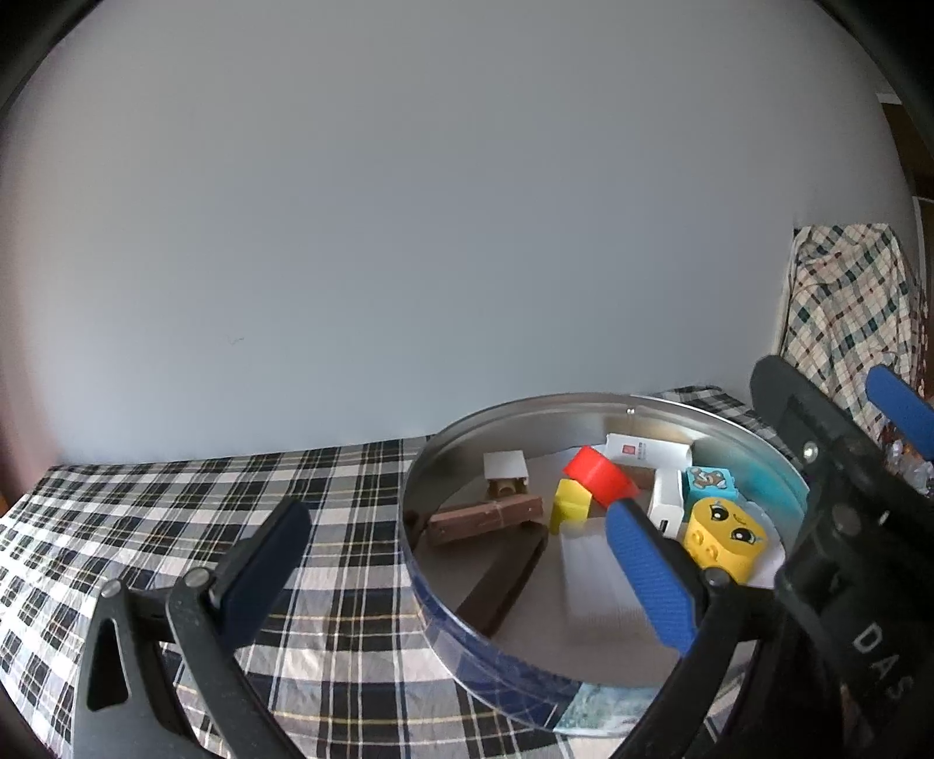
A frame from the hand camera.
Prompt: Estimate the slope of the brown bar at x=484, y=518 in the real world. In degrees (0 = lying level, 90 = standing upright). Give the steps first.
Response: Ends: right x=542, y=503; left x=426, y=532
Axis, left to right (right, down, forward): (0.96, -0.16, 0.22)
Up: (-0.06, -0.95, -0.32)
Result: 2°

